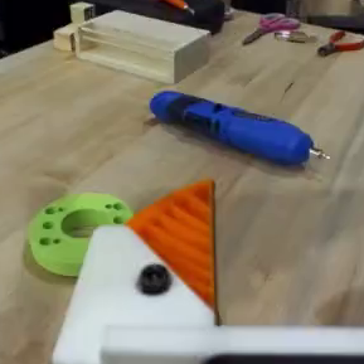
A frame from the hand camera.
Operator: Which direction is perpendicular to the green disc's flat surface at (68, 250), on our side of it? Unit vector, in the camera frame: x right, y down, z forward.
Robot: (0.02, -0.81, -0.59)
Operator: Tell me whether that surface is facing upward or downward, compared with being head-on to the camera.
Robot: Upward
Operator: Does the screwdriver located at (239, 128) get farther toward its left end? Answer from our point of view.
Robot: Yes
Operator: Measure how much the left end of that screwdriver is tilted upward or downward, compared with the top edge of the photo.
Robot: Upward by 18°
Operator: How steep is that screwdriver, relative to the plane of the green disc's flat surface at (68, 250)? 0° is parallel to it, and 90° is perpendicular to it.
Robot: 1°
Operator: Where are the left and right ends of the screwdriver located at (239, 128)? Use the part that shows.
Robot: (151, 100) and (329, 157)
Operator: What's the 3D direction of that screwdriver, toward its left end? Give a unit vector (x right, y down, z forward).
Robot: (-0.82, -0.33, 0.47)
